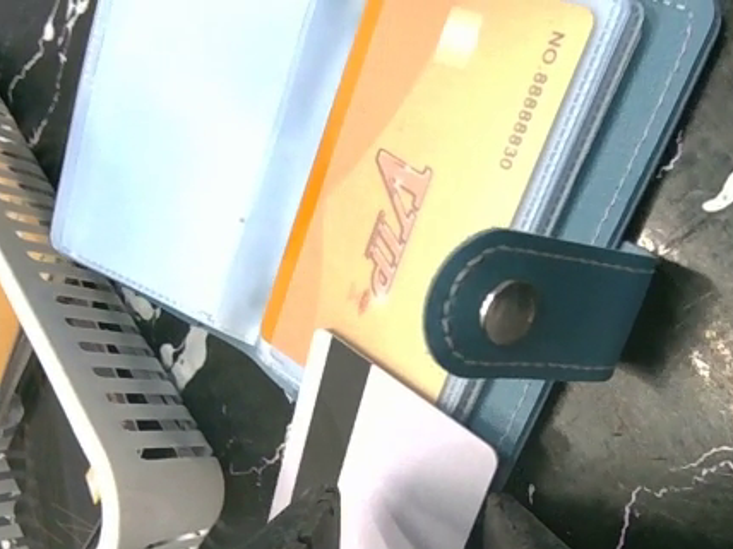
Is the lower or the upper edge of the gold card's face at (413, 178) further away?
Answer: the upper edge
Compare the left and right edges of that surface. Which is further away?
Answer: the left edge
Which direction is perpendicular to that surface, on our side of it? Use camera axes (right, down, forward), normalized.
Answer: x=-0.66, y=-0.12, z=-0.75
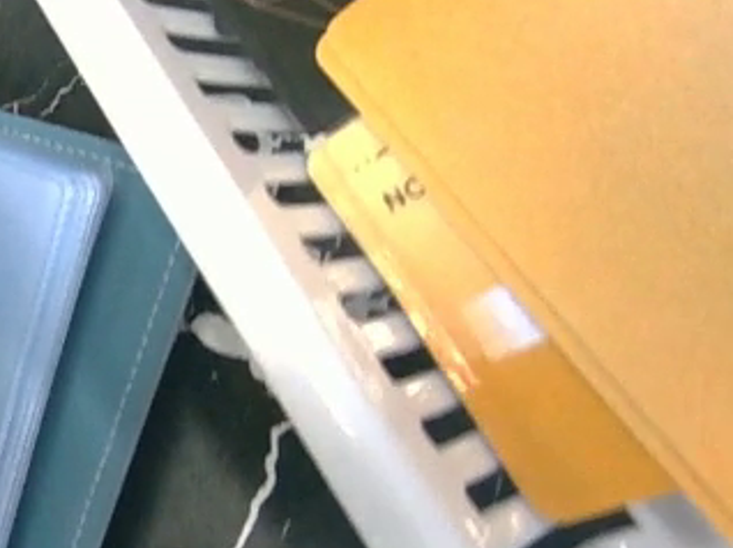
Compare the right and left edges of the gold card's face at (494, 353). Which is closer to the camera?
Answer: the right edge
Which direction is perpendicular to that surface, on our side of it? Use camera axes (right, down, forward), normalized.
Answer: x=-0.33, y=0.05, z=-0.94
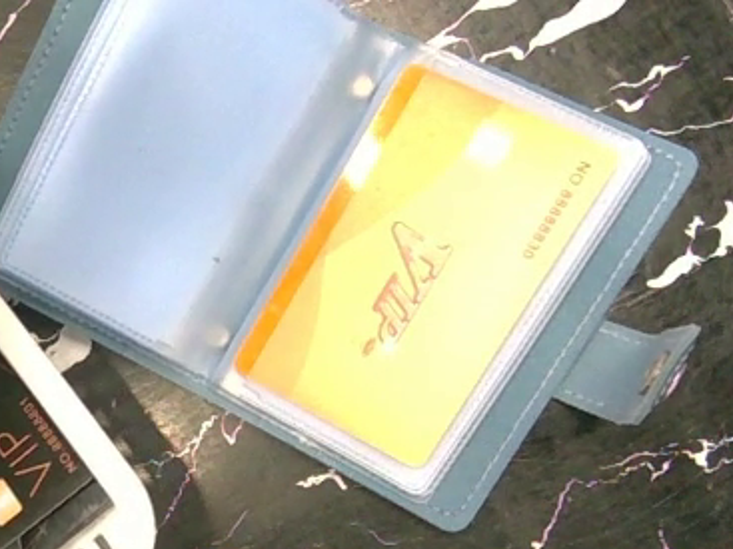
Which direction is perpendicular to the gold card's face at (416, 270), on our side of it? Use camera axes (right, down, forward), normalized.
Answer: x=0.07, y=-0.16, z=-0.98
